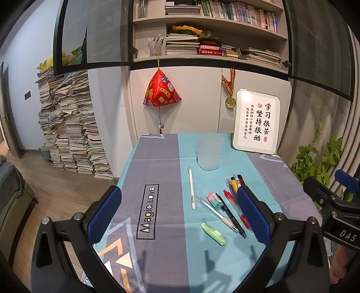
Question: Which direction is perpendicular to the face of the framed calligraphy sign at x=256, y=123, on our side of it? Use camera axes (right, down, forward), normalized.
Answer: [-0.28, 0.09, -0.95]

